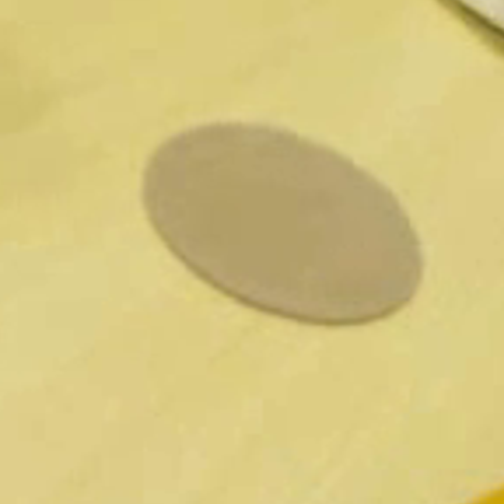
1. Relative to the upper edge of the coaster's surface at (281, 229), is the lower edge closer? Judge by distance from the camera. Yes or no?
Yes
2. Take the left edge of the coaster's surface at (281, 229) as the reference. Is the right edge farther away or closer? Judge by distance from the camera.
Farther away
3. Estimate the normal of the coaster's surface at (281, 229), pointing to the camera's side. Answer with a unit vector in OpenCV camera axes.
x=0.27, y=-0.71, z=-0.65
